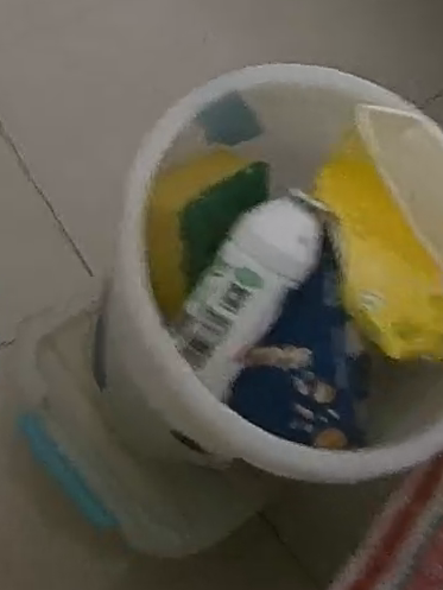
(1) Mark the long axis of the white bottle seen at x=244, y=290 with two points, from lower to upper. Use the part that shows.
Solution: x=187, y=377 and x=301, y=201
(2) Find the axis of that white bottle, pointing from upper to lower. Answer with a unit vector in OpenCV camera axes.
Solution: [-0.53, 0.83, 0.19]
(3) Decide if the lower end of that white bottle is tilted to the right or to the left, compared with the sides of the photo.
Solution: Left
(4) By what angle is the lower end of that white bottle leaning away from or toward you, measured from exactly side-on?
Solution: 10° away
